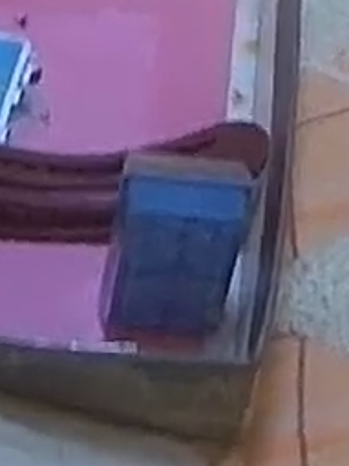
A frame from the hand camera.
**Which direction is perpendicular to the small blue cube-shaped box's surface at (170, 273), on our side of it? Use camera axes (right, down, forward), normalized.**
[-0.03, 0.57, -0.82]

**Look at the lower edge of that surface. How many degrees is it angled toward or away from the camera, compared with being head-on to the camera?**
away by 37°

